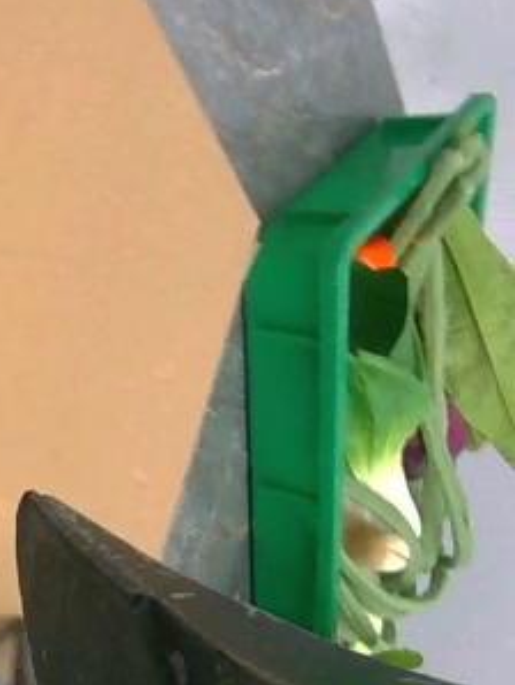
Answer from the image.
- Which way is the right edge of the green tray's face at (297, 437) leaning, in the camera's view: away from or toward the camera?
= toward
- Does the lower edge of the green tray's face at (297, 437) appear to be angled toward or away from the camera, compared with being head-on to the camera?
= away
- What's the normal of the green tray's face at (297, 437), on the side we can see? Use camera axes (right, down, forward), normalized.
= [-0.61, 0.42, -0.67]
